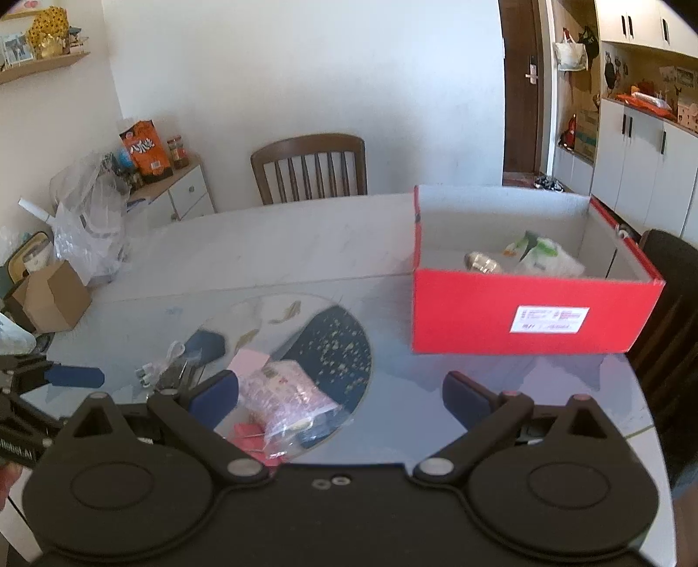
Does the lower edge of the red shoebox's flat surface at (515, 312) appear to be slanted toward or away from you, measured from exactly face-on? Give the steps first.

Normal (right, down, forward): (-0.19, 0.65, -0.74)
Result: Away from me

